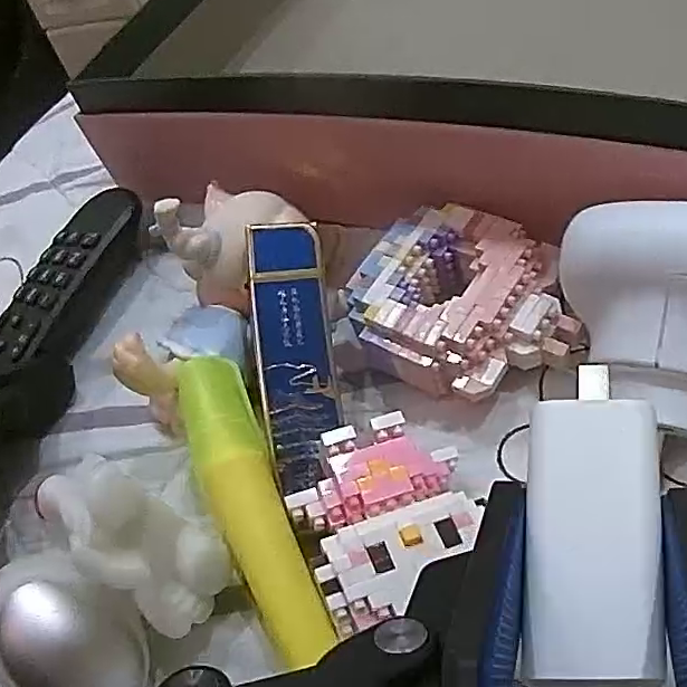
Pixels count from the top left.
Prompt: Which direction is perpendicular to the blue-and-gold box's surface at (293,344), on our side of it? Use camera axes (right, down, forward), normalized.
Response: x=0.12, y=-0.21, z=-0.97

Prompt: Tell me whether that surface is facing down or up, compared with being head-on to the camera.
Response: up

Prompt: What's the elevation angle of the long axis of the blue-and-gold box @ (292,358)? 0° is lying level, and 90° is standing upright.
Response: 23 degrees

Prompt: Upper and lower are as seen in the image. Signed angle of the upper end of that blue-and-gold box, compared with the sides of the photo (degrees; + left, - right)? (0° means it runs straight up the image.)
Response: 5

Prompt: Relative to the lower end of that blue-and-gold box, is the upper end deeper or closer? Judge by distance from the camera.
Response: deeper

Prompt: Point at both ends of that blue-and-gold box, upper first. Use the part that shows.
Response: (284,224) and (308,491)

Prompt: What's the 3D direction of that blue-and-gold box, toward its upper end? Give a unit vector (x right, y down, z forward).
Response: x=-0.10, y=-0.98, z=0.20

